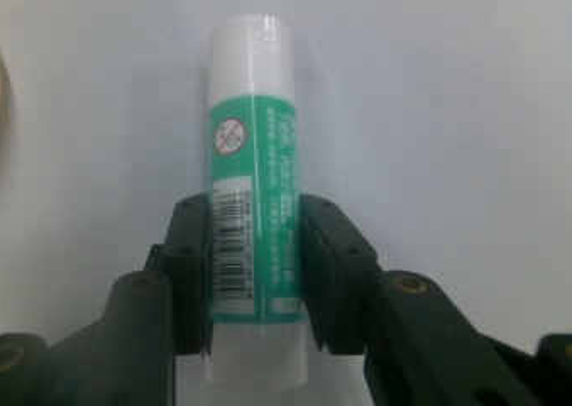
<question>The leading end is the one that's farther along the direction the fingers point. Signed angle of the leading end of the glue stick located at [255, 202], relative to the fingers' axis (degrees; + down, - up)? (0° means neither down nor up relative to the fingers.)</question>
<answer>-57</answer>
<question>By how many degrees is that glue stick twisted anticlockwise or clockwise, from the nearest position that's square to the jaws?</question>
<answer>0 deg</answer>
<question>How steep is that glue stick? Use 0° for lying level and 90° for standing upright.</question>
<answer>2 deg</answer>
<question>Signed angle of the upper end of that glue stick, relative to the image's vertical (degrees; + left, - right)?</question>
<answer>1</answer>
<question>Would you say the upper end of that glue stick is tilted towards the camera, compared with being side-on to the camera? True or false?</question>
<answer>false</answer>
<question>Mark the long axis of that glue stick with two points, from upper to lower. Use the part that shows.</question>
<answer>[251, 15] and [259, 390]</answer>
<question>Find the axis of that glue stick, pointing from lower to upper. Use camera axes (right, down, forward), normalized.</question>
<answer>(-0.04, -0.97, 0.25)</answer>
